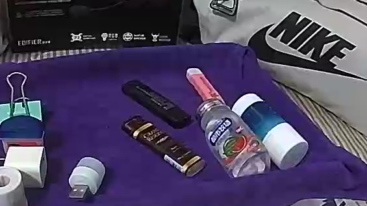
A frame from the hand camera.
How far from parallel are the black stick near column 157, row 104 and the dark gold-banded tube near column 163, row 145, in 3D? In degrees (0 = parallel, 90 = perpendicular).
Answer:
2°
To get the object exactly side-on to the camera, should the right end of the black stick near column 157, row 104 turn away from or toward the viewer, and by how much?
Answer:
turn it away from the viewer by 31°
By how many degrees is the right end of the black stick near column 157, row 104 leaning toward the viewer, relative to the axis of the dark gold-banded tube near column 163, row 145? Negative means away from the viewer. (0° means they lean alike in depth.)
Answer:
2
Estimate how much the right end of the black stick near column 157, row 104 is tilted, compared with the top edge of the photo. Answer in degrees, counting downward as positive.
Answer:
33
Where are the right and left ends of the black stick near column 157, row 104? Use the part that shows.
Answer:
column 190, row 126 and column 124, row 83
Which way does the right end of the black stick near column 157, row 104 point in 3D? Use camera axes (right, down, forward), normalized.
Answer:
[0.74, 0.48, -0.47]
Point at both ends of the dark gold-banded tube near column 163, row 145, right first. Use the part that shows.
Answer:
column 201, row 172 and column 126, row 119
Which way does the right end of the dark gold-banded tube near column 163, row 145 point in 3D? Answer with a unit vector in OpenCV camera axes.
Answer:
[0.76, 0.47, -0.45]
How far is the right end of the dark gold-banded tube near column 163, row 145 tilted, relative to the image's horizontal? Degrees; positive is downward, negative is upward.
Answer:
35
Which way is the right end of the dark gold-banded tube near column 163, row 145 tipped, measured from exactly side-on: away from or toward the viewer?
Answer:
toward
